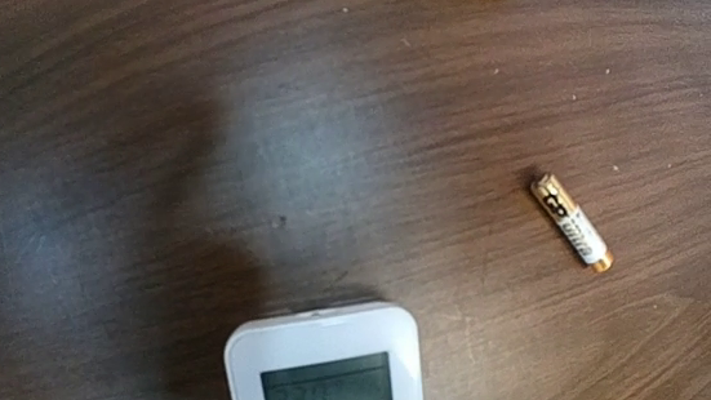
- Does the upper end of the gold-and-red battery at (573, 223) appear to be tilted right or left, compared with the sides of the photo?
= left
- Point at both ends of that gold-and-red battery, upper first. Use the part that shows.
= (538, 178) and (607, 270)
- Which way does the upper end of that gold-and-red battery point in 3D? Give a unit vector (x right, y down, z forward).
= [-0.71, -0.70, -0.06]
